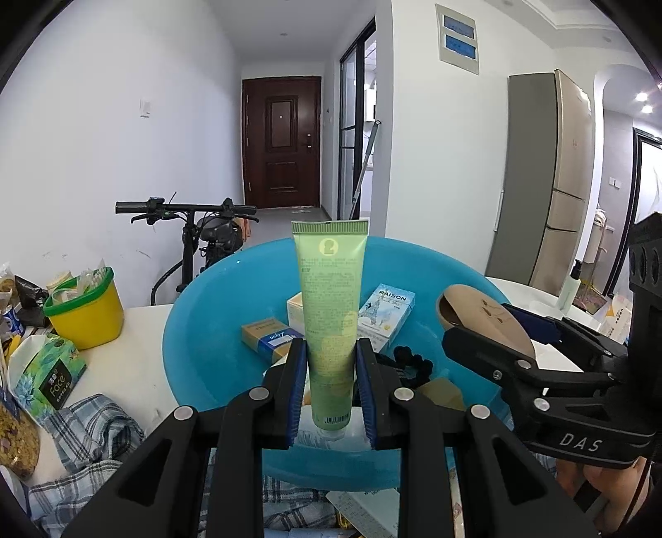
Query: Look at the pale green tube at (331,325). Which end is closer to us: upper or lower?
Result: upper
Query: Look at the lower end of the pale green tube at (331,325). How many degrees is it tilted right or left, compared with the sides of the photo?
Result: 1° right
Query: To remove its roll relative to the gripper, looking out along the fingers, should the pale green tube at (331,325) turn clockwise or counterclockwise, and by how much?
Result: turn it 1° clockwise
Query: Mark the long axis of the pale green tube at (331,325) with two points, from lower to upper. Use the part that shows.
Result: (332,429) and (330,220)
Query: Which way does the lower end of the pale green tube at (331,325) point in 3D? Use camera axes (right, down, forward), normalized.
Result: (0.01, 0.99, 0.16)
